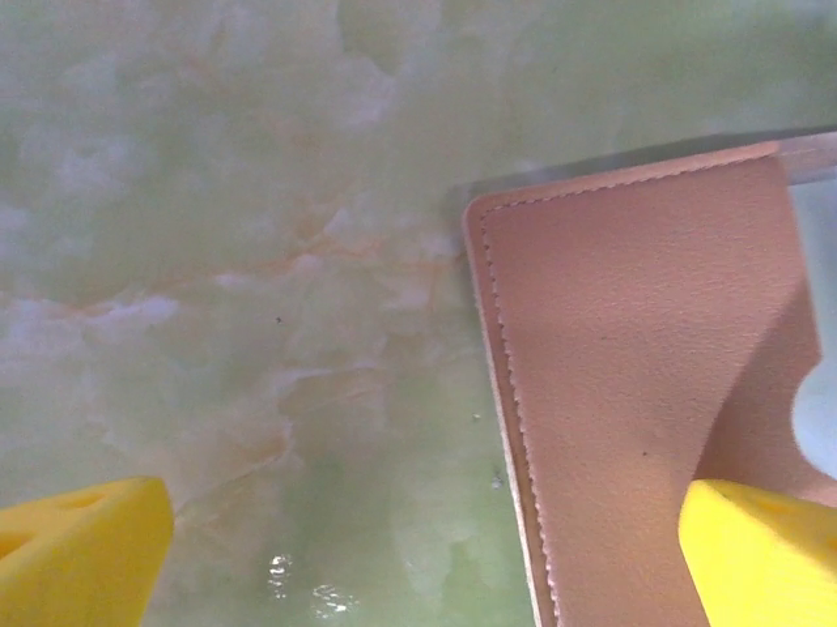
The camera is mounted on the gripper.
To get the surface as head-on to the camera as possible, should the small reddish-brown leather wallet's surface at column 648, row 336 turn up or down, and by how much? turn it 2° down
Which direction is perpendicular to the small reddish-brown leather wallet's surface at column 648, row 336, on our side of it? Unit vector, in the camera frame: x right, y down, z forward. [-0.05, -0.07, -1.00]
